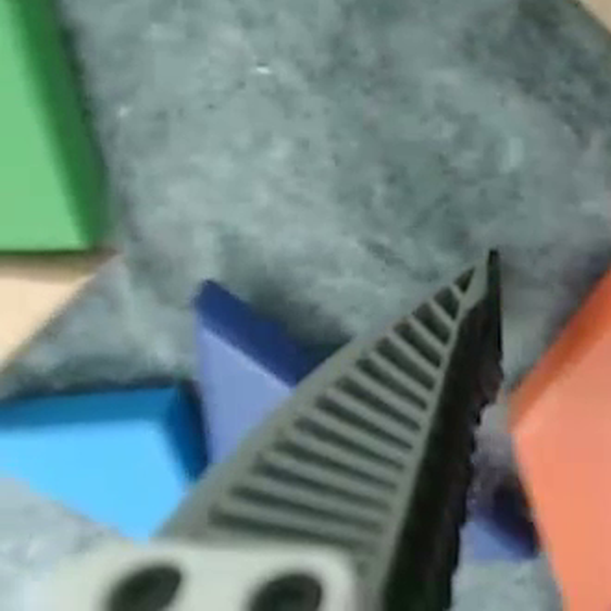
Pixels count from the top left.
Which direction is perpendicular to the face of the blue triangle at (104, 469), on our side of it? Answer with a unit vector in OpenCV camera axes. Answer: [-0.25, 0.60, -0.76]
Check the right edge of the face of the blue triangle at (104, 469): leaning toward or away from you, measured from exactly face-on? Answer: toward
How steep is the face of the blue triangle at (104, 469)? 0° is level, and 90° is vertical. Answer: 2 degrees
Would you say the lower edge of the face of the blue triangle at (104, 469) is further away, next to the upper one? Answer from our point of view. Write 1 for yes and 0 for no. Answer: 1
